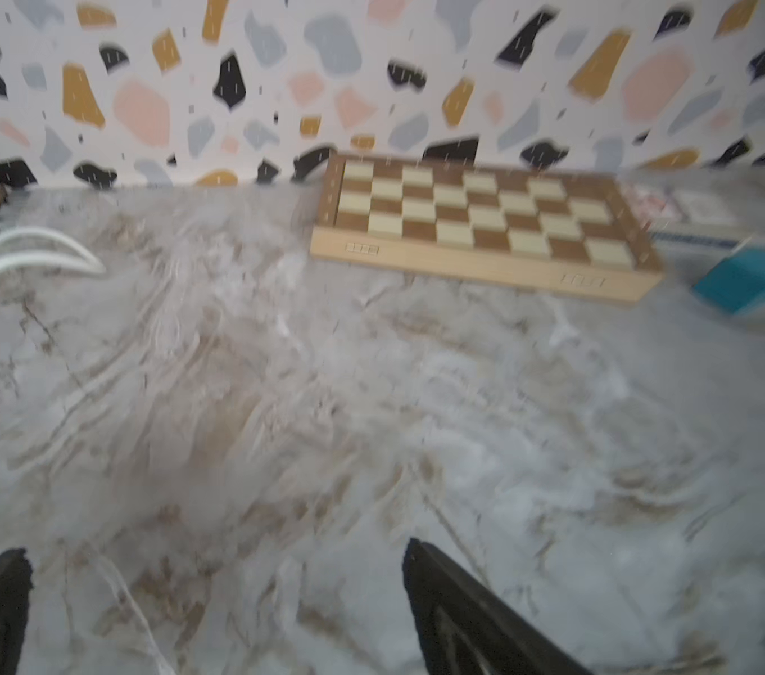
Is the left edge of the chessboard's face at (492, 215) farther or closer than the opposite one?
Closer.
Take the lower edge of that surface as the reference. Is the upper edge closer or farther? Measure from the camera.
Farther.
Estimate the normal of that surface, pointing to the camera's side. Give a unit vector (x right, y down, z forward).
x=0.27, y=-0.61, z=-0.75
